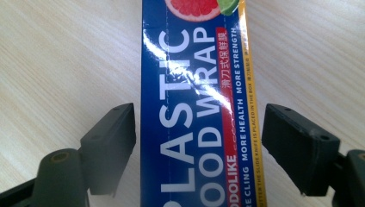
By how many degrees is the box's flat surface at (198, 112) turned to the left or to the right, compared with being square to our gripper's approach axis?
1 degree to the left

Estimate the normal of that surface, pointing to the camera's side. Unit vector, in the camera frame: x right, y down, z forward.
x=-0.01, y=-0.18, z=-0.98

